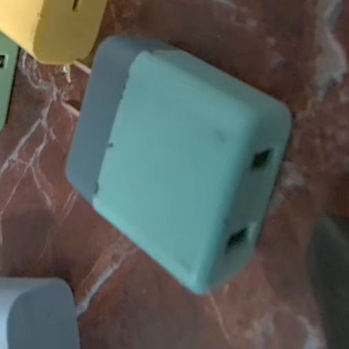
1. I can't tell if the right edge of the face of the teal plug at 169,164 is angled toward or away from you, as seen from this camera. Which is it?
toward
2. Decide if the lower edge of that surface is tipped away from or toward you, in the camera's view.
away
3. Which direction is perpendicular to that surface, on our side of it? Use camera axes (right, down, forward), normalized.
(-0.48, 0.21, -0.85)
